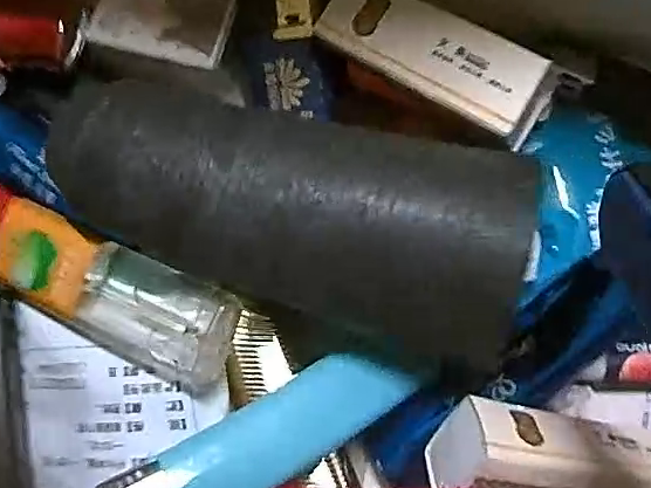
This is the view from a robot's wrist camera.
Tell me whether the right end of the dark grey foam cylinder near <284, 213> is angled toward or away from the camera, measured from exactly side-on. Toward
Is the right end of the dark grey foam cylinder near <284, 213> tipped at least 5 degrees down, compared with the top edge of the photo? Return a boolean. True
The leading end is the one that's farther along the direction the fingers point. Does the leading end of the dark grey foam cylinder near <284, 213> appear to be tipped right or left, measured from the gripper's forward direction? Left
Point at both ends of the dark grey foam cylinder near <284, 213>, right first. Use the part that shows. <532, 284> and <43, 120>
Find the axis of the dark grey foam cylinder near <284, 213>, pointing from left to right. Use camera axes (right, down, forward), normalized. (0.93, 0.31, -0.21)
